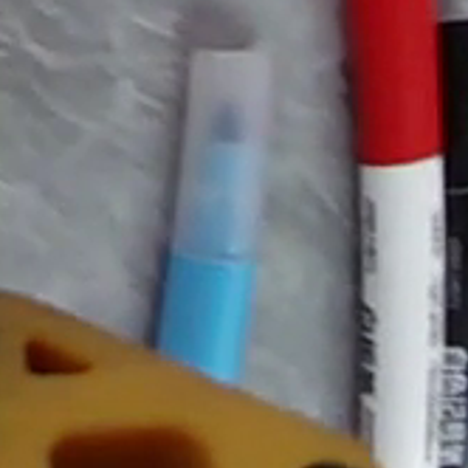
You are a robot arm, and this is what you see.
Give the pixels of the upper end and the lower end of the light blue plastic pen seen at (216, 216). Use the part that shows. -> (233, 48) and (193, 380)
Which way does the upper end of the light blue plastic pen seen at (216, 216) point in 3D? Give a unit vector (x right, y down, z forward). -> [0.09, -1.00, -0.04]
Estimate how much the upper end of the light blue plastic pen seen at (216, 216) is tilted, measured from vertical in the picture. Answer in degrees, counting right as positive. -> 7
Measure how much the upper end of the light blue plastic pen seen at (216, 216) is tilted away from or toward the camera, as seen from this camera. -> Toward the camera by 1 degree.
